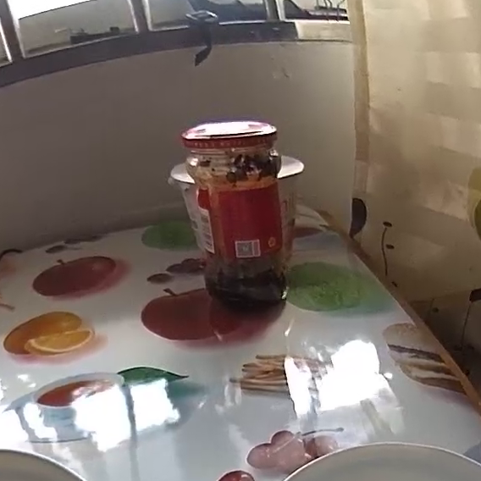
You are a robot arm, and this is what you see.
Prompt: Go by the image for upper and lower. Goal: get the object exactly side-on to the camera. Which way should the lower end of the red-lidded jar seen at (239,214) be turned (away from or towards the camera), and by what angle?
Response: turn it 18° towards the camera

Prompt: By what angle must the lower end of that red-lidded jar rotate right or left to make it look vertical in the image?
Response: turn it 6° left

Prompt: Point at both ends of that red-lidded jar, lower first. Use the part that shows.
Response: (247,309) and (228,121)

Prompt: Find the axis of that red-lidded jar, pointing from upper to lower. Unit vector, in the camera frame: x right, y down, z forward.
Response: [0.06, 0.93, 0.35]

